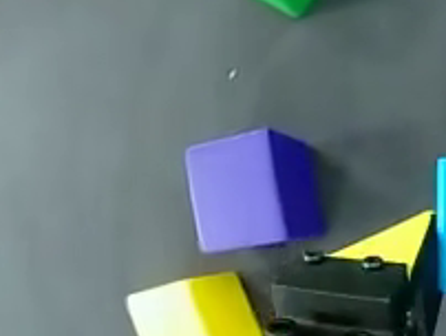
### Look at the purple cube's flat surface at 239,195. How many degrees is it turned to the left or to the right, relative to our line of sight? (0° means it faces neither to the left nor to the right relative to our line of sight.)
31 degrees left.

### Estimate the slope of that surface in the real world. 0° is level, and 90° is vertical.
1 degree.

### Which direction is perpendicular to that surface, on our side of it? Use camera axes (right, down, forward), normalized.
[-0.54, -0.10, -0.83]

